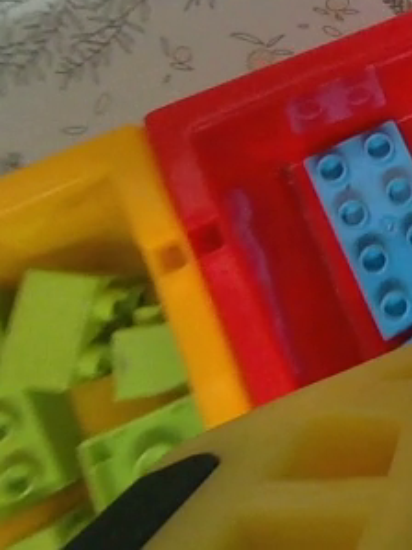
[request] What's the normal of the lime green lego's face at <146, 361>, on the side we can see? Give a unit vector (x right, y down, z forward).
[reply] x=-0.39, y=-0.05, z=-0.92
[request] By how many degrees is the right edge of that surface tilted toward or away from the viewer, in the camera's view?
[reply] 26 deg toward the viewer
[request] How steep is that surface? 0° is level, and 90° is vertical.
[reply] 5 deg
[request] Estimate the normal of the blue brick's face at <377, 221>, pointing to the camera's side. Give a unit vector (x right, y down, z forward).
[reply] x=-0.39, y=0.04, z=-0.92
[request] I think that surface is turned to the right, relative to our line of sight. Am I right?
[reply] no
